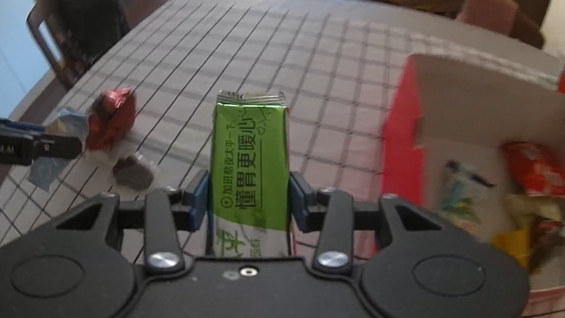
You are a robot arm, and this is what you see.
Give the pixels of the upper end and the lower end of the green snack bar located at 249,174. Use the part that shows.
249,91 and 250,257
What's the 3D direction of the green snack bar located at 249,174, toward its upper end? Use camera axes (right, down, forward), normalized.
x=-0.05, y=-0.94, z=0.33
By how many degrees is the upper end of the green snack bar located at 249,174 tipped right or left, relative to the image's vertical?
0°
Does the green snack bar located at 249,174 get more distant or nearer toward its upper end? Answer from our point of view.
more distant
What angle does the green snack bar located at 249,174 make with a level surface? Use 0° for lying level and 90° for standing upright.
15°
